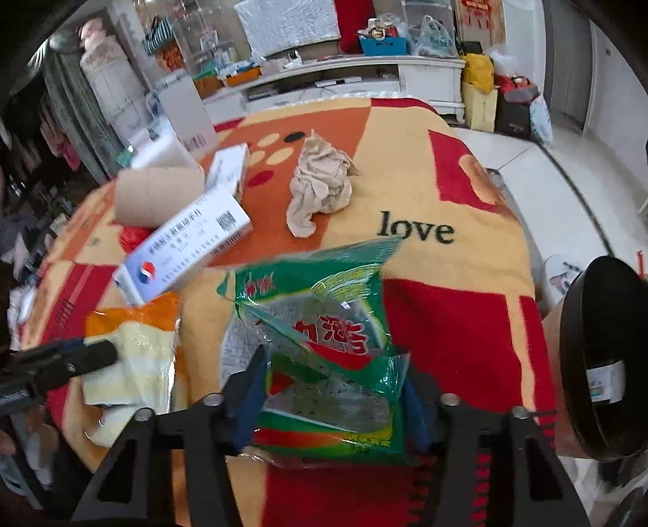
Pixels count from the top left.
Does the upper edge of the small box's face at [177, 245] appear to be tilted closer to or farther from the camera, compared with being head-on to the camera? Farther from the camera.
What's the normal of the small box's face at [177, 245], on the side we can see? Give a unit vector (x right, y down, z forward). x=0.14, y=-0.25, z=-0.96
